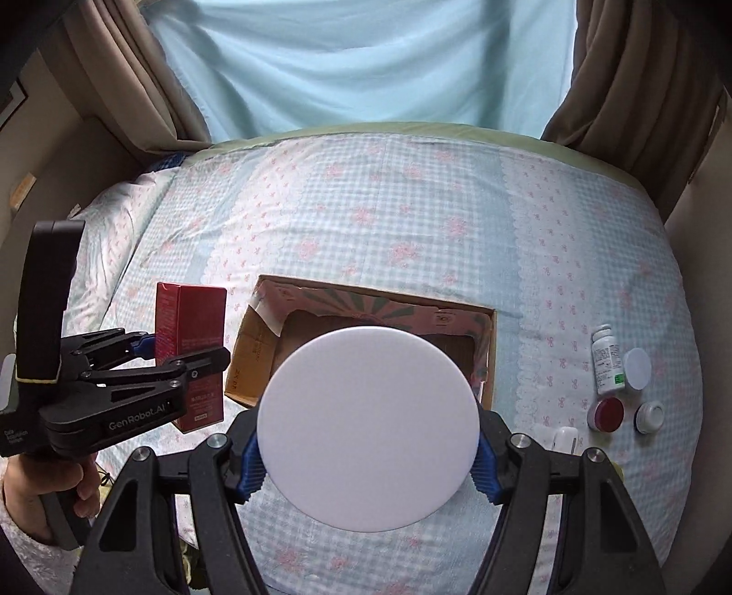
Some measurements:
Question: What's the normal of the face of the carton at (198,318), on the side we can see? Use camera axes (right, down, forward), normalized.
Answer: x=0.87, y=0.05, z=-0.48

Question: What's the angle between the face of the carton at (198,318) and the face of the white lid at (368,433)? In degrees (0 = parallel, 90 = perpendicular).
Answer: 64°

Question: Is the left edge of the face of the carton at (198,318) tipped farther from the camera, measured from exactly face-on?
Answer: No

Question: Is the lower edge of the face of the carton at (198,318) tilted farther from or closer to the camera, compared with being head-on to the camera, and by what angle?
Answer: Farther by 6°

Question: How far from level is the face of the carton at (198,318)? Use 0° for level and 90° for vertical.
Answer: 74°

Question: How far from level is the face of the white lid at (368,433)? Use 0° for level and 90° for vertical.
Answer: 11°

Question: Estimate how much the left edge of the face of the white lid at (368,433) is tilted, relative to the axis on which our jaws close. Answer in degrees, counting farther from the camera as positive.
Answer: 1

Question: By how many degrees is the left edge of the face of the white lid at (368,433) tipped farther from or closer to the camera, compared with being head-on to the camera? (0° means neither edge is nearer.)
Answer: 0°

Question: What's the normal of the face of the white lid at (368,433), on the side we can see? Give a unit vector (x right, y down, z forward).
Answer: x=-0.01, y=-0.30, z=-0.95

